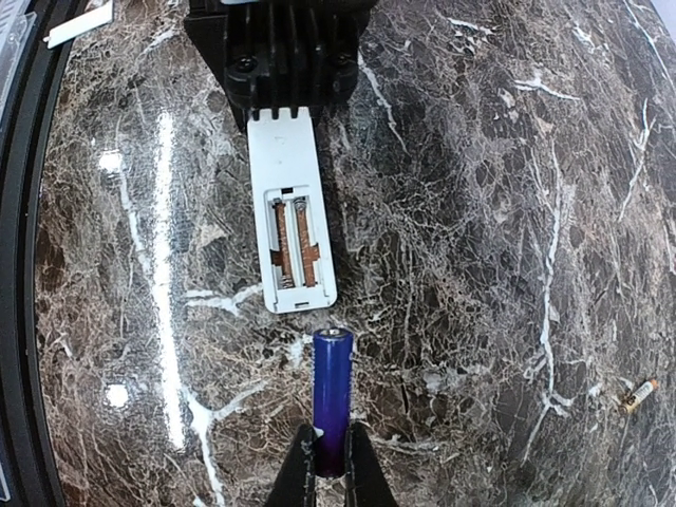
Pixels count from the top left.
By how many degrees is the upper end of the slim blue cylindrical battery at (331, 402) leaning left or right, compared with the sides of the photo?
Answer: 1° right
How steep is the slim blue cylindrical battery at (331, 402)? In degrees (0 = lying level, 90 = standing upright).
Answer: 10°
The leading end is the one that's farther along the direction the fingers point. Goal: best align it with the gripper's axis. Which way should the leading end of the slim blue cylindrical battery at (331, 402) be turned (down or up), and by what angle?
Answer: turn it 66° down
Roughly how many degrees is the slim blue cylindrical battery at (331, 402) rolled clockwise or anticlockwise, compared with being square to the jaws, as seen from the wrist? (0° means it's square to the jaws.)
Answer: 1° clockwise
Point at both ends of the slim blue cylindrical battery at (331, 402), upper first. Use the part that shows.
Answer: (332, 328) and (329, 477)
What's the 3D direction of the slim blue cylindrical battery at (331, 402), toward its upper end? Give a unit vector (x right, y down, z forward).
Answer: (0.01, -1.00, -0.03)
